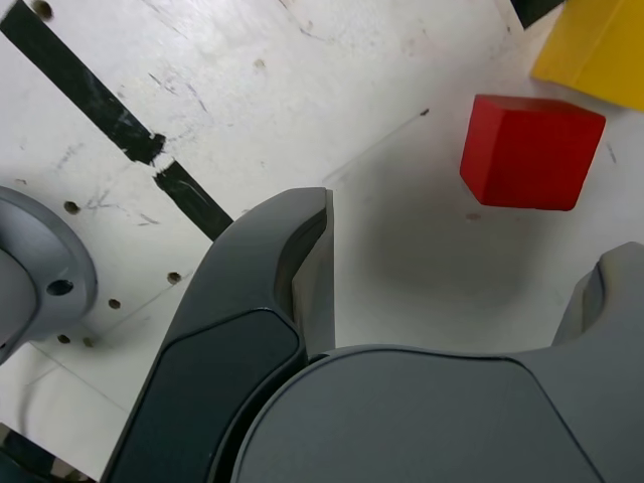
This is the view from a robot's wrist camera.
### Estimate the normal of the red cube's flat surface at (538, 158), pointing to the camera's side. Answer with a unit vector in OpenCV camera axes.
[-0.13, 0.47, -0.87]

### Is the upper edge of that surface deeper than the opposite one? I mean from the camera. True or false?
false

